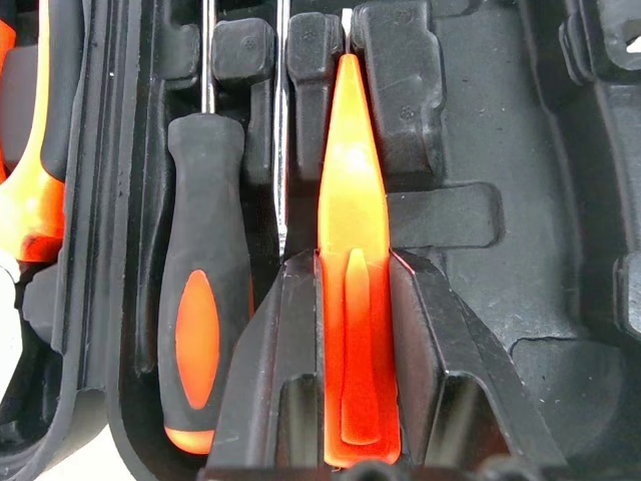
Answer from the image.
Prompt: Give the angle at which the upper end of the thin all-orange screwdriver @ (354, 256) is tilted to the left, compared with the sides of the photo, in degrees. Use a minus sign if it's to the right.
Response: 3

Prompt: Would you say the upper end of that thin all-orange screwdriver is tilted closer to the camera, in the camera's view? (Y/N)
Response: N

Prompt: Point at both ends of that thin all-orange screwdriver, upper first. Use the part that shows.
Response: (345, 53) and (363, 466)

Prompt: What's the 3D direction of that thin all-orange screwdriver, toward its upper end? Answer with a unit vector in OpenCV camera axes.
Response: x=-0.02, y=-0.96, z=0.28

